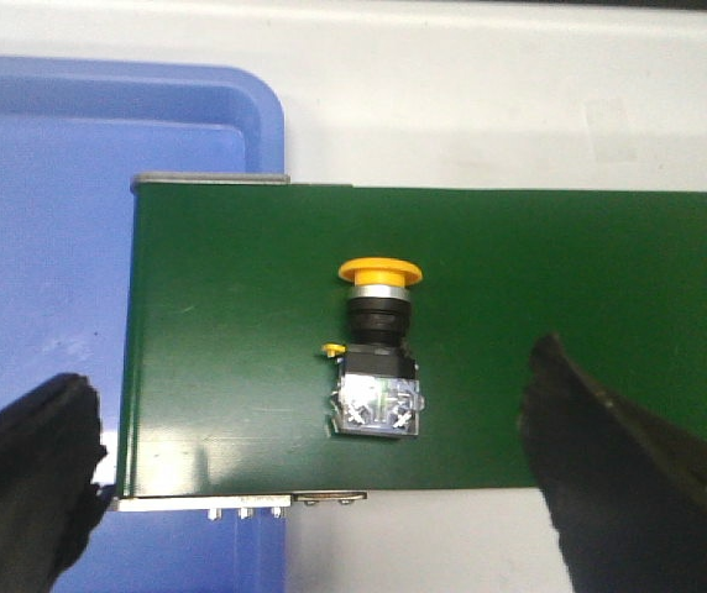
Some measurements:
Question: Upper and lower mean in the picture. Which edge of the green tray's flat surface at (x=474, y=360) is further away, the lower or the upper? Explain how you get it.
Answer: Normal (right, down, forward): (0.14, -0.25, -0.96)
Result: Upper.

